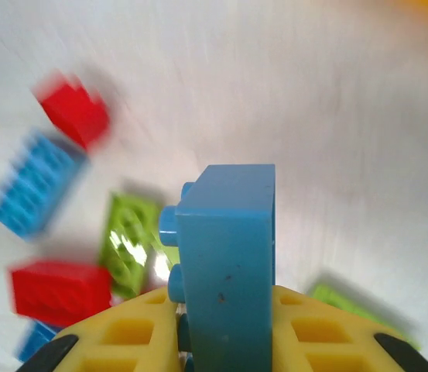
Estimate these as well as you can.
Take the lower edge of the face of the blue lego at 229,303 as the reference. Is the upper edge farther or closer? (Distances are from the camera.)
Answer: closer
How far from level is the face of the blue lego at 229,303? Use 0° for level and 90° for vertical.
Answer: 14°
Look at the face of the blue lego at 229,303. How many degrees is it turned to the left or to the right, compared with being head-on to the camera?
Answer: left by 10°
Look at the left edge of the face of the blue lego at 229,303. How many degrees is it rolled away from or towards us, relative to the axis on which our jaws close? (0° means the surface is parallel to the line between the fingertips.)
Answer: away by 9°
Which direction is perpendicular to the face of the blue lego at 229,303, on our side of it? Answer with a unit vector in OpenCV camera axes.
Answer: [-0.18, 0.30, -0.94]
